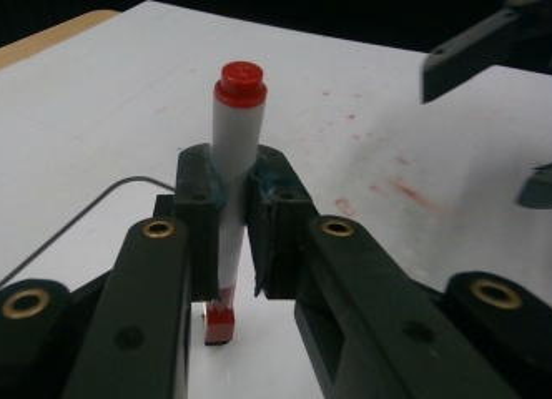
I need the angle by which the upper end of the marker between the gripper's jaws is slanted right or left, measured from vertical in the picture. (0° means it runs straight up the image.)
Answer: 4° right
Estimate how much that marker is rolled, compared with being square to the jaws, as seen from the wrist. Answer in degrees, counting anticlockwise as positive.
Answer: -2
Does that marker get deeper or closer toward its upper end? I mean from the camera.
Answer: closer
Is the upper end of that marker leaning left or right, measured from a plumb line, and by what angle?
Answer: 2° right
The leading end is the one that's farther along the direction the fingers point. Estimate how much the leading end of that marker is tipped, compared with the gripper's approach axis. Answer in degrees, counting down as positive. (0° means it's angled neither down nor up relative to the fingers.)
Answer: 75
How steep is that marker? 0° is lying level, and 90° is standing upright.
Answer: 77°
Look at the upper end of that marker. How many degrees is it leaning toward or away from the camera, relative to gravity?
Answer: 13° away
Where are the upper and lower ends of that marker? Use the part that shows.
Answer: column 242, row 61 and column 220, row 344
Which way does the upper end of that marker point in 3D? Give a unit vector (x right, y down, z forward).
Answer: [0.13, -0.84, -0.52]
